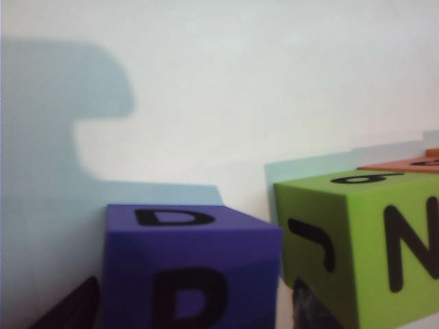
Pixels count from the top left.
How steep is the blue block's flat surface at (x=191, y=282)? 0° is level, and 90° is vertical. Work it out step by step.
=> Normal (right, down, forward): (0.29, 0.03, -0.96)
Up: (0.31, 0.02, -0.95)
Result: 1 degree
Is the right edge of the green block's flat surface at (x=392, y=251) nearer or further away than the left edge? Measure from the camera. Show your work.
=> Normal (right, down, forward): (0.30, 0.02, -0.95)
Result: further away
